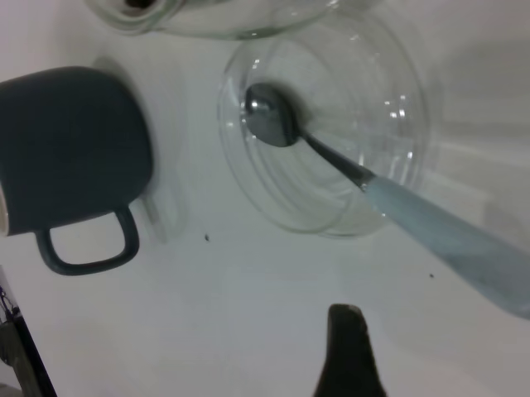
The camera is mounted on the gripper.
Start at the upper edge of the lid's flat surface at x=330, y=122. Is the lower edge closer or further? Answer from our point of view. Further
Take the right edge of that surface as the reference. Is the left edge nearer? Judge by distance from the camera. No
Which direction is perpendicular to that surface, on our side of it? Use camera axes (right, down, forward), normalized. [-0.73, 0.31, -0.60]
